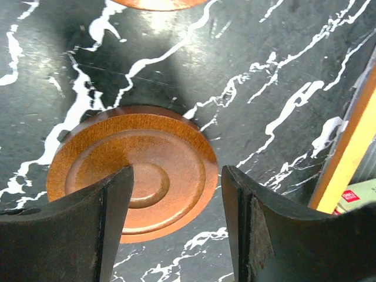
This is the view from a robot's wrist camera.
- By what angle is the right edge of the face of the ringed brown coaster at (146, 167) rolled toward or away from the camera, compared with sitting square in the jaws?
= away by 12°
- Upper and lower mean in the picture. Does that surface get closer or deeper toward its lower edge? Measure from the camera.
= deeper
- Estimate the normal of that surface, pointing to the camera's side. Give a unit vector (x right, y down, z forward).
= x=0.22, y=0.51, z=-0.83
